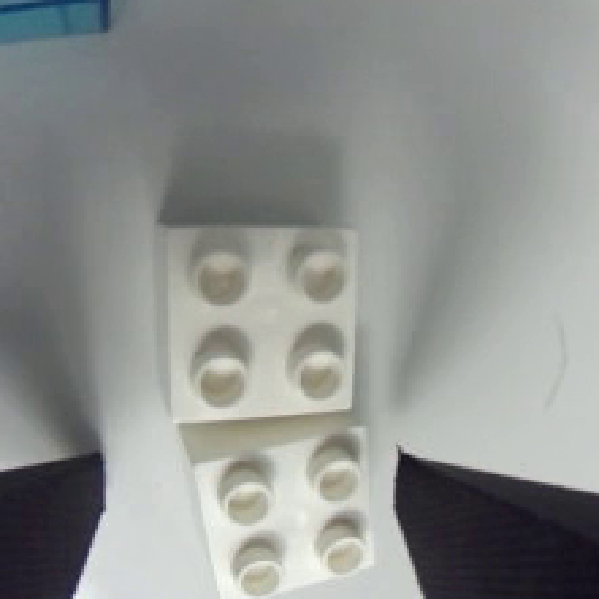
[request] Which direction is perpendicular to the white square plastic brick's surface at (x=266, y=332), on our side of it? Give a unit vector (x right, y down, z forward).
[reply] x=0.28, y=0.14, z=-0.95
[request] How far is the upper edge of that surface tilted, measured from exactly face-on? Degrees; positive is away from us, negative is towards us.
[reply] -11
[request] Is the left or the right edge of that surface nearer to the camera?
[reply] The left edge
